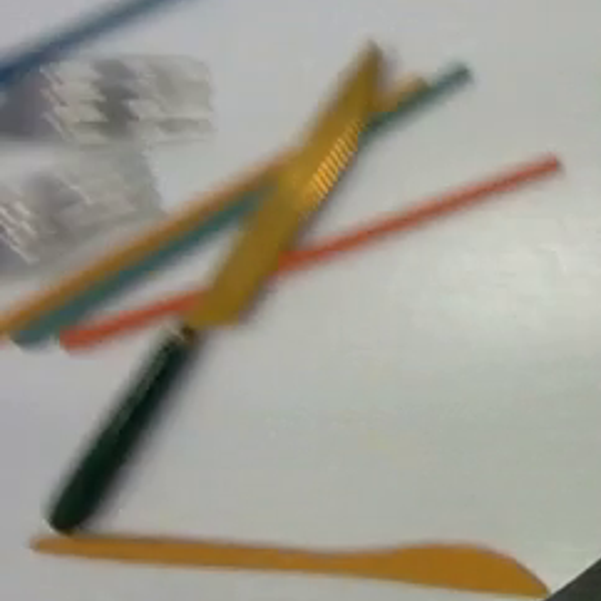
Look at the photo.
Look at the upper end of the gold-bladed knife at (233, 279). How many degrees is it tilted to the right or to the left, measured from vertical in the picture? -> 36 degrees right
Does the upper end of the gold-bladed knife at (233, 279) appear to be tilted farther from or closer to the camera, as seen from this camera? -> closer
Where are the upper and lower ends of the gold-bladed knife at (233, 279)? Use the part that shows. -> (392, 61) and (51, 528)
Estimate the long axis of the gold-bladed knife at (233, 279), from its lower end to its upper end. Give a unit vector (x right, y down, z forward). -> [0.52, -0.76, -0.39]
